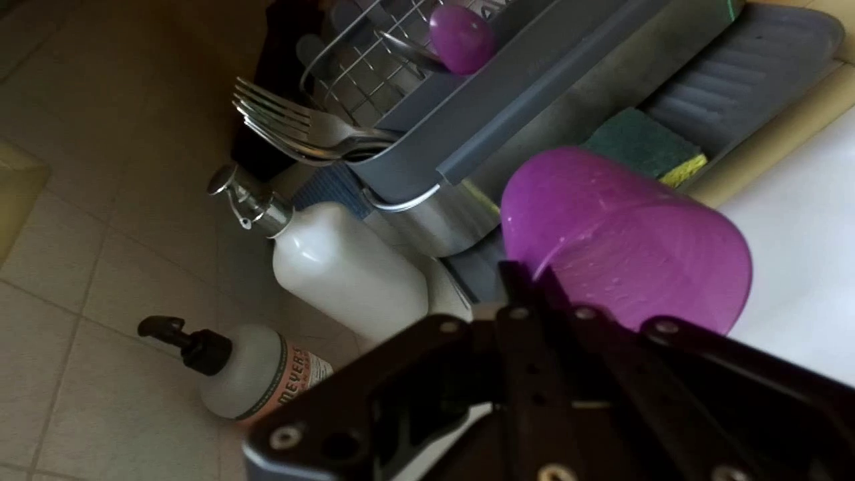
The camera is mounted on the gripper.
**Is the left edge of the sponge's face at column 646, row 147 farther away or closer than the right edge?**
Farther away

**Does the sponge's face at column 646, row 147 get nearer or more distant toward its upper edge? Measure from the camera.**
More distant

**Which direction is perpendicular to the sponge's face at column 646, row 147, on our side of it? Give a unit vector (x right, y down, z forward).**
[-0.55, -0.51, -0.66]

